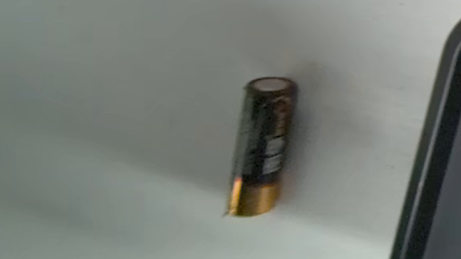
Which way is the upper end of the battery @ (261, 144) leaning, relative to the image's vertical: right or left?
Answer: right
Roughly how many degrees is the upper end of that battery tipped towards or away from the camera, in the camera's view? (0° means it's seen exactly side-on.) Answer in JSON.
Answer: {"direction": "towards", "degrees": 26}
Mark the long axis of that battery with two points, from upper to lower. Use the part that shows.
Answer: (273, 77) and (247, 216)
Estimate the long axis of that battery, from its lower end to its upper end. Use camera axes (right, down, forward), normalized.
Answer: x=0.07, y=-0.91, z=-0.41
